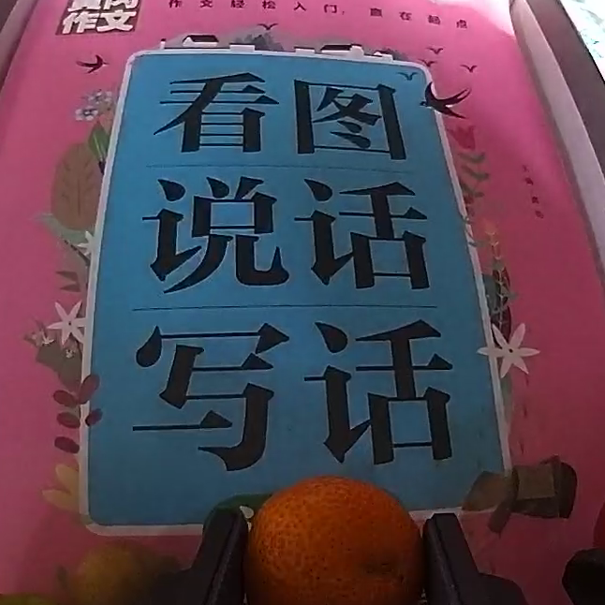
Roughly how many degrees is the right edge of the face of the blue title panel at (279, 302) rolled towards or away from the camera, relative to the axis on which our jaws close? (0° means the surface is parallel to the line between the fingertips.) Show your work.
Normal (right, down, forward): x=0.12, y=-0.44, z=-0.89
Line between the fingertips: x=1.00, y=0.00, z=-0.05
Result: away by 10°
